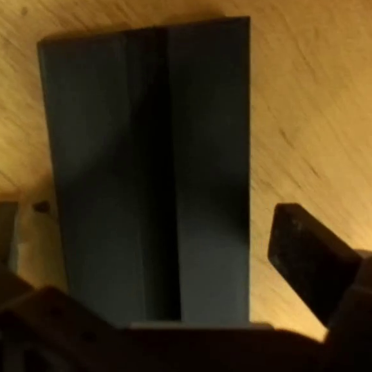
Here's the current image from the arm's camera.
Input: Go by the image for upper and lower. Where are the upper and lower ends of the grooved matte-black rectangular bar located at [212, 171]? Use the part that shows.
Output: [207, 20] and [217, 326]
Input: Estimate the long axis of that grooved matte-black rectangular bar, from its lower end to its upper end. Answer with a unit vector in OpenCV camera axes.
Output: [-0.04, -0.93, -0.37]
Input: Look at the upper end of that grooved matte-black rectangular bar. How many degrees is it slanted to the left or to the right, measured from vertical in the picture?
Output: 2 degrees left
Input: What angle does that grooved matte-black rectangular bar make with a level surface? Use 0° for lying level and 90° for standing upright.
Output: 1 degree
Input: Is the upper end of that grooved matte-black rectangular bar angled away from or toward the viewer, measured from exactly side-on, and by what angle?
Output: 22 degrees toward
